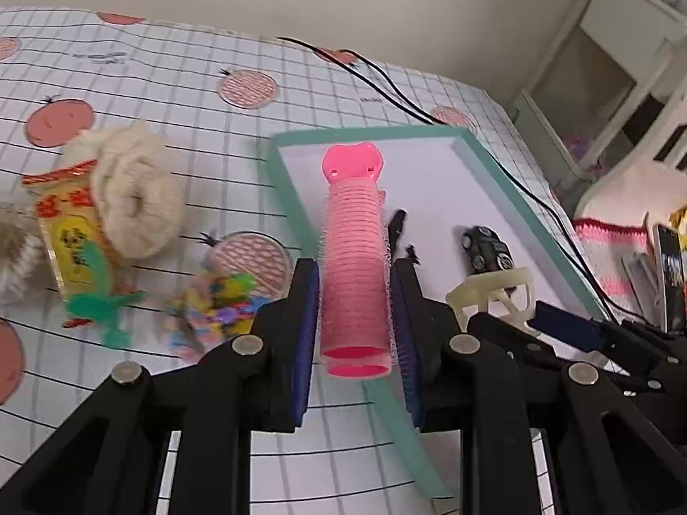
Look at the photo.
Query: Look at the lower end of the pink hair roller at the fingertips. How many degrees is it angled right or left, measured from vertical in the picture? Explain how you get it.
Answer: Ends: lower [356, 378]; upper [356, 143]
Result: 0 degrees
